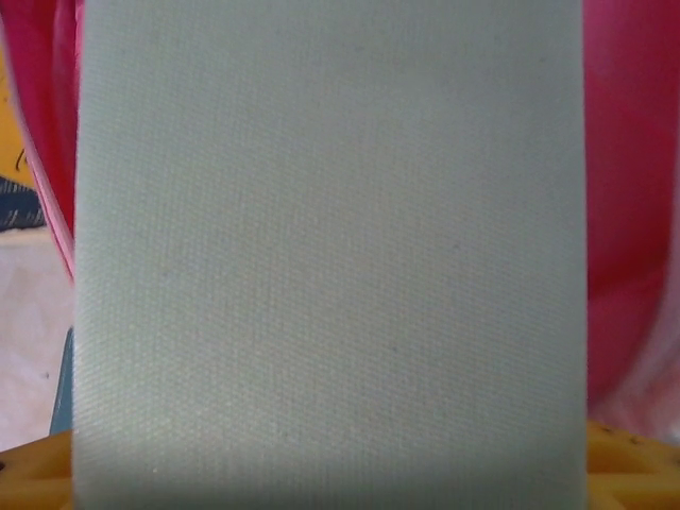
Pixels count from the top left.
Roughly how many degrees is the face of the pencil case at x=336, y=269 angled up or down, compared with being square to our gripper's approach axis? up by 32°
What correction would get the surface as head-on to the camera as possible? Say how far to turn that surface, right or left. 0°
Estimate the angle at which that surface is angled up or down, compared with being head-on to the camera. up by 4°
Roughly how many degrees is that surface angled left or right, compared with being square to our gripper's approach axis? right by 2°
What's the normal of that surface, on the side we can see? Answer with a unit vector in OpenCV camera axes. [0.02, -0.11, -0.99]
